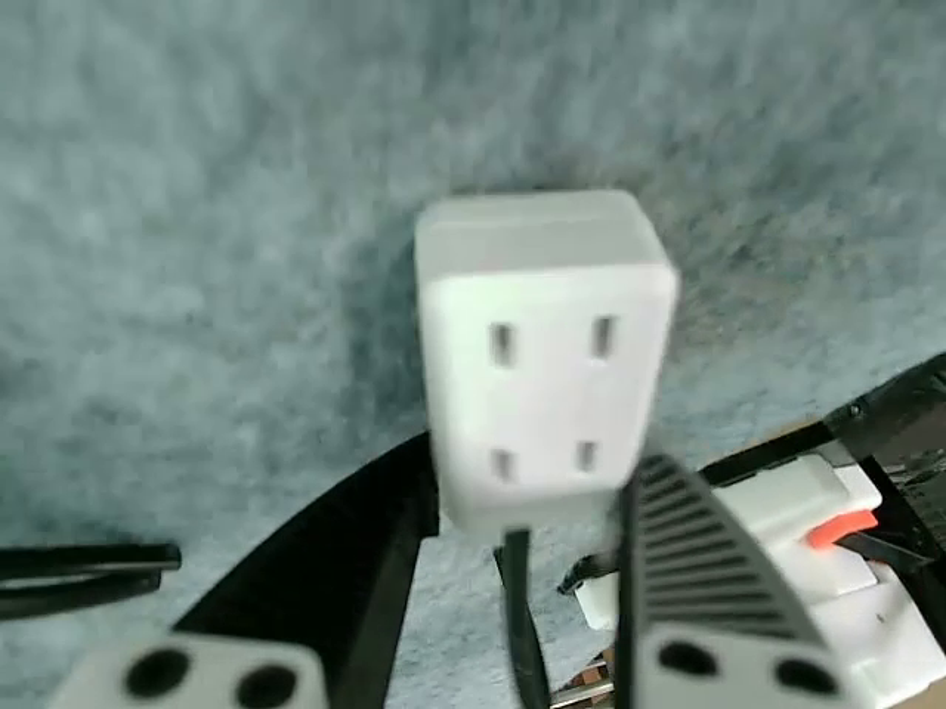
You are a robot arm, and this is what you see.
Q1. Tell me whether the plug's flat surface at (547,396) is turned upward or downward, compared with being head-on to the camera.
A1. downward

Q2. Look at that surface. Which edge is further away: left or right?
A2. the right edge

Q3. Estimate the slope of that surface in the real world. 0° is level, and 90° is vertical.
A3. 14 degrees

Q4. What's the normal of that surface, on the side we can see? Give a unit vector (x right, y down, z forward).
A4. x=0.11, y=0.72, z=-0.69

